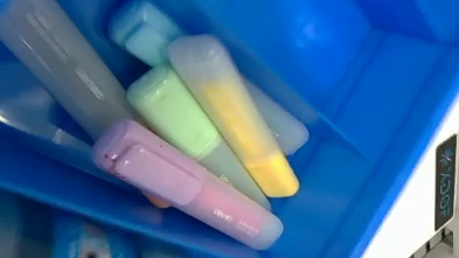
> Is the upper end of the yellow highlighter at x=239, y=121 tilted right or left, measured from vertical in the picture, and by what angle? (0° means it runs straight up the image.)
32° left.
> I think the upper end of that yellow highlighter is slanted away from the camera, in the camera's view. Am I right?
No.
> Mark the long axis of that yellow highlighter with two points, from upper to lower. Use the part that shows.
x=185, y=35 and x=287, y=198
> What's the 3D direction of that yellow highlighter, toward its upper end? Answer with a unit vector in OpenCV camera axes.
(-0.39, -0.62, -0.68)
